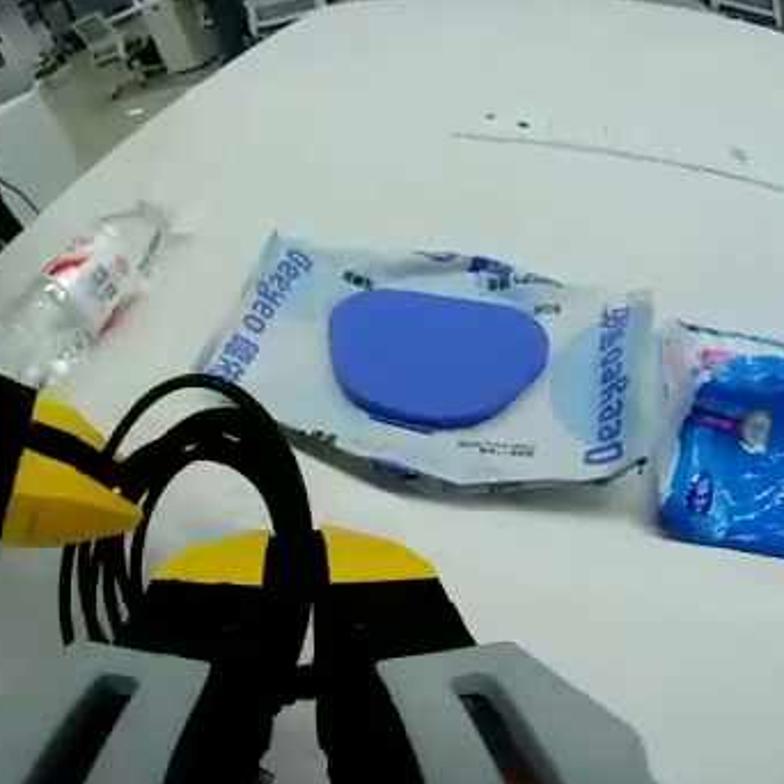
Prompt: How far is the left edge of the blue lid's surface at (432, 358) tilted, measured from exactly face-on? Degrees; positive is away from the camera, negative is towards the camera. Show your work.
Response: Normal (right, down, forward): [-0.13, -0.56, -0.82]
Result: 5

